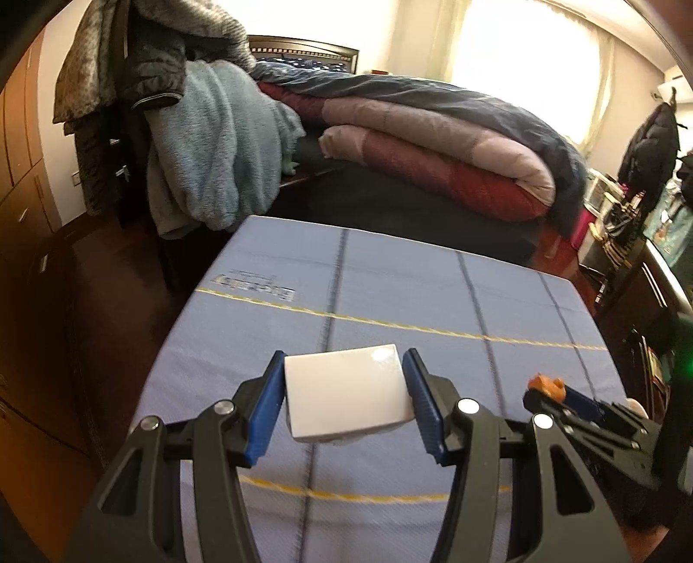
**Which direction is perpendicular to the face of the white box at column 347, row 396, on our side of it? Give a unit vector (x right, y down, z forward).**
x=0.05, y=-0.60, z=-0.80

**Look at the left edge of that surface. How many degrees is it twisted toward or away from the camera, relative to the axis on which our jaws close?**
Toward by 2 degrees

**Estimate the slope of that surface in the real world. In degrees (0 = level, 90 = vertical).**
11 degrees

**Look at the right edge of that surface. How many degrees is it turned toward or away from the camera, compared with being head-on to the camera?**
Away by 3 degrees

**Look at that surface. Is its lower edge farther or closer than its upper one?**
Closer

